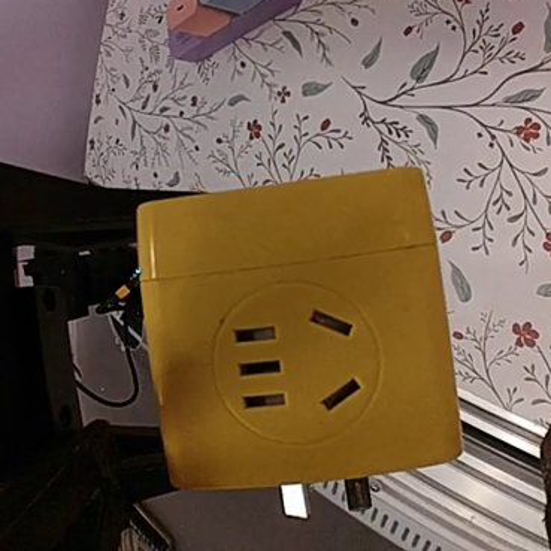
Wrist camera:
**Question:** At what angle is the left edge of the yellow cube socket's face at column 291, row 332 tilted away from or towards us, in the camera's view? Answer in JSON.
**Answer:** {"direction": "away", "degrees": 5}

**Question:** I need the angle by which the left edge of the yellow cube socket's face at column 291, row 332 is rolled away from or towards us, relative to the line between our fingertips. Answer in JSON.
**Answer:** {"direction": "away", "degrees": 1}

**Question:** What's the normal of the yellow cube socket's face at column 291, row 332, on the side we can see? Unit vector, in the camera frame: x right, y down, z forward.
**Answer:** (-0.12, 0.00, -0.99)

